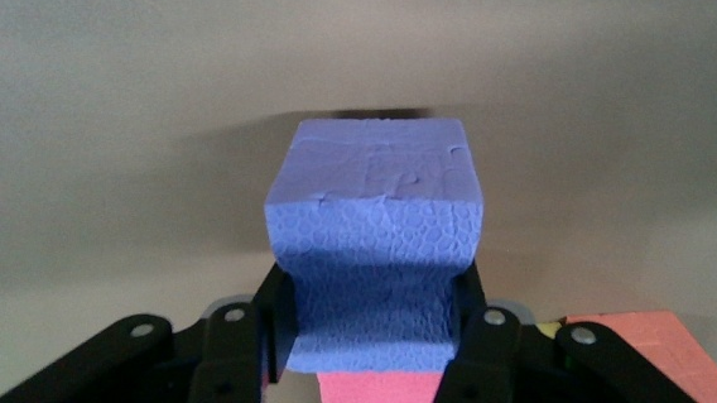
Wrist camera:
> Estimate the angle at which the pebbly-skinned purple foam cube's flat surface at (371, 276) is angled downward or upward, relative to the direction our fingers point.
13° downward
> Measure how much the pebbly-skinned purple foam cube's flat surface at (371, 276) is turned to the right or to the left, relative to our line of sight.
4° to the left
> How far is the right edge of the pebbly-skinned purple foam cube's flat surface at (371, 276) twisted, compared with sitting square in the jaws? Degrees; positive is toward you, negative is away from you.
0
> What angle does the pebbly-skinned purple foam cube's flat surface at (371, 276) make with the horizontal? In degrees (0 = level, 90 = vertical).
9°
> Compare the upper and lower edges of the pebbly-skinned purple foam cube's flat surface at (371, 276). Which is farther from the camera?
the lower edge
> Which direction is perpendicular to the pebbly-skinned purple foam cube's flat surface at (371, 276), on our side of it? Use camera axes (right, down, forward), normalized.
(-0.08, 0.49, -0.87)
